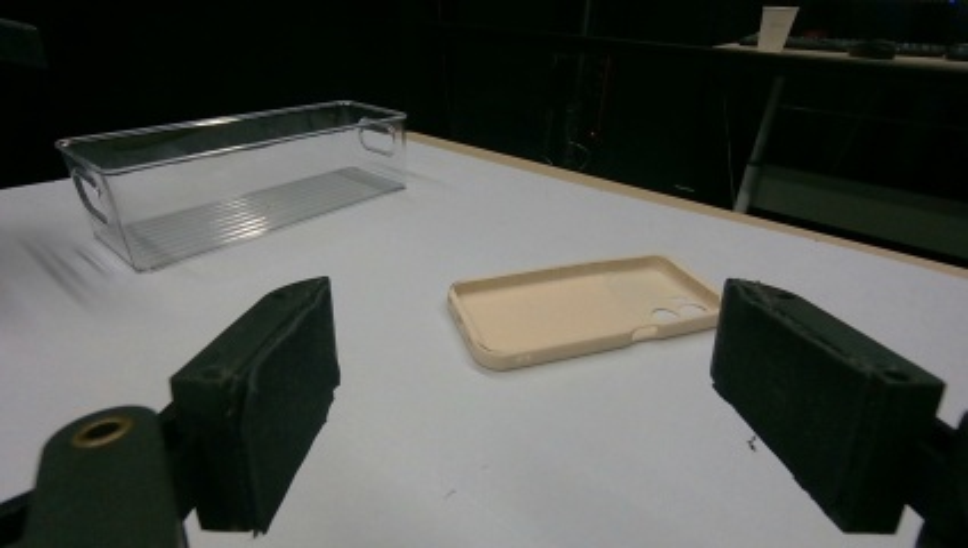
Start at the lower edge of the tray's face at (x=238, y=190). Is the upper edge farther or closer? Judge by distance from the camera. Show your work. Normal (right, down, forward): x=0.76, y=0.38, z=-0.53
Result: Closer
